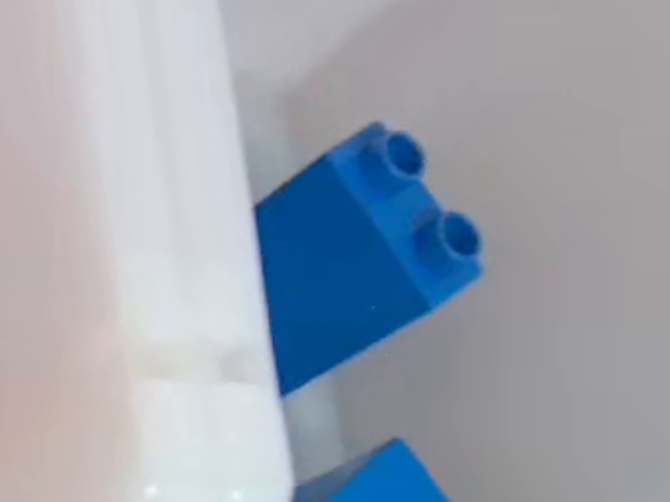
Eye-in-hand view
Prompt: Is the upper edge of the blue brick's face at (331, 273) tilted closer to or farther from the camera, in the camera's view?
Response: Closer

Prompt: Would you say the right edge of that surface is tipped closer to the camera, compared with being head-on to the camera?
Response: Yes

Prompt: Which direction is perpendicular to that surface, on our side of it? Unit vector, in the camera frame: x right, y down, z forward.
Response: x=-0.48, y=0.27, z=-0.83

